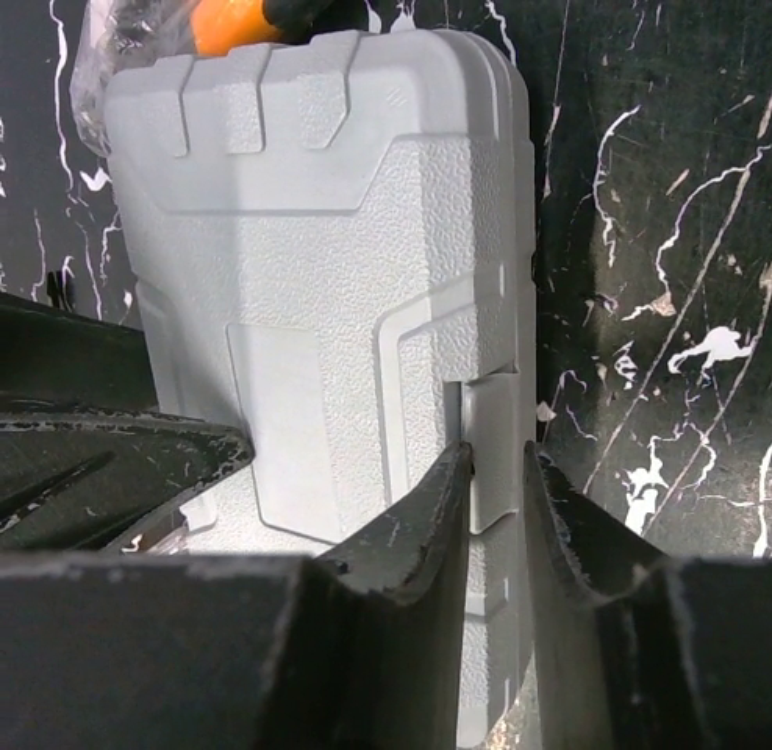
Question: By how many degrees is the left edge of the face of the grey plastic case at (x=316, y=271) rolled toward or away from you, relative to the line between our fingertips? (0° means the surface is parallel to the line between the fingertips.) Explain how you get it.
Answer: Normal (right, down, forward): x=-0.56, y=0.29, z=-0.78
Line between the fingertips: x=0.98, y=-0.01, z=-0.20
Result: 23° away.

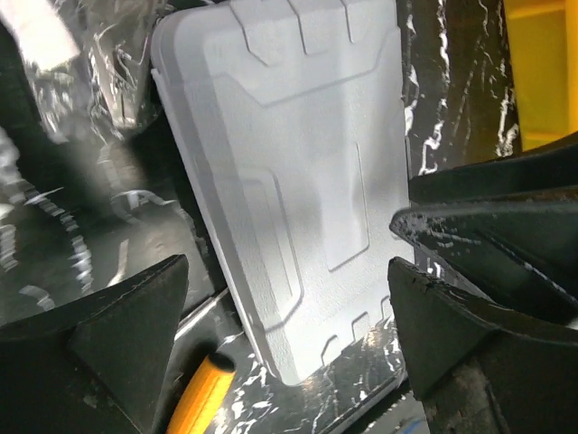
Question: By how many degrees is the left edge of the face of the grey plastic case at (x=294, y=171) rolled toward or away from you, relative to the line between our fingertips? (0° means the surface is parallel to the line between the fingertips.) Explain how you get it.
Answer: Normal (right, down, forward): x=0.56, y=0.27, z=-0.78
Line between the fingertips: x=1.00, y=0.01, z=0.00
Result: 34° toward.

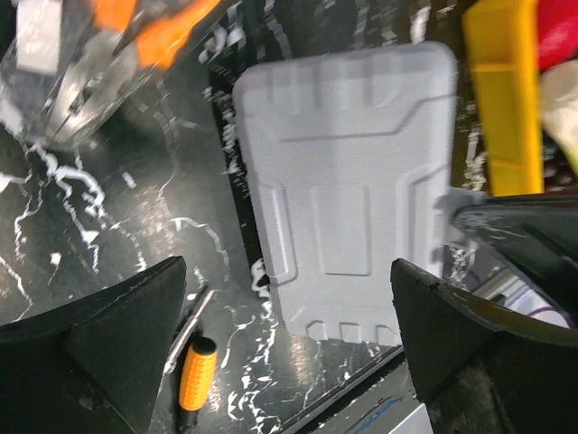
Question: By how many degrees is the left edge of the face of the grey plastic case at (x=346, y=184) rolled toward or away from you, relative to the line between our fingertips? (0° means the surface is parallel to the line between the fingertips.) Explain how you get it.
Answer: Normal (right, down, forward): x=-0.26, y=0.47, z=-0.84
Line between the fingertips: x=1.00, y=0.01, z=0.00
Result: 15° away.

